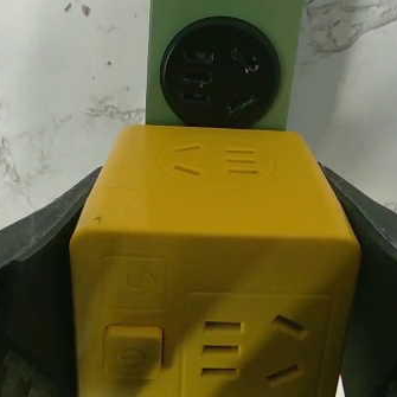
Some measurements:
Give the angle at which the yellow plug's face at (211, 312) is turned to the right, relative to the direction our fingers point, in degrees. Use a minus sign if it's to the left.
3
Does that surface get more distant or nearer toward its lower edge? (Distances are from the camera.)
More distant.
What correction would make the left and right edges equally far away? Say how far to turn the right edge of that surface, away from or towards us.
Turn it 3° towards us.
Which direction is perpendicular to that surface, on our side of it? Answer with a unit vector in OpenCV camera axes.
[0.01, 0.38, -0.93]
